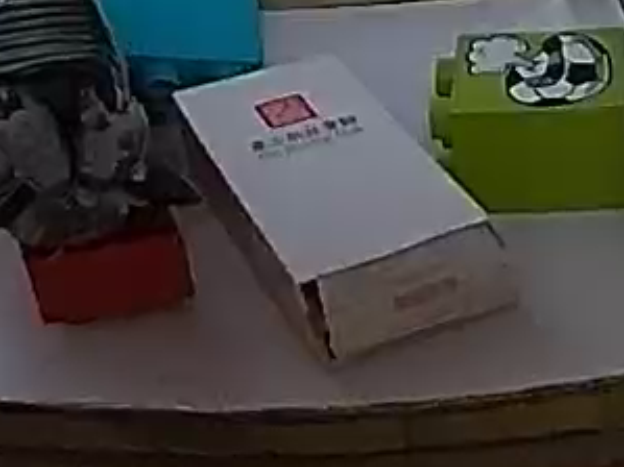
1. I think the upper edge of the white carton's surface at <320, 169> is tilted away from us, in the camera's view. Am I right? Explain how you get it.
Normal (right, down, forward): x=-0.08, y=-0.75, z=-0.66
Result: Yes.
